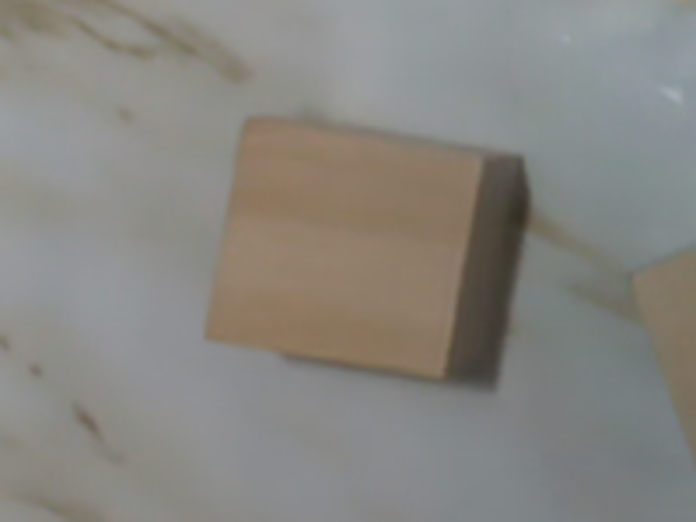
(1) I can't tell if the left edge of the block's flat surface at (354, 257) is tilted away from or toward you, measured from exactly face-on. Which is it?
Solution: Away
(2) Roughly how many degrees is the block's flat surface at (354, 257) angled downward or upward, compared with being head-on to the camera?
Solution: Down by 3 degrees
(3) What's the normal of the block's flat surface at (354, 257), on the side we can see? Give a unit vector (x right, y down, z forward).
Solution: [-0.26, 0.05, -0.96]
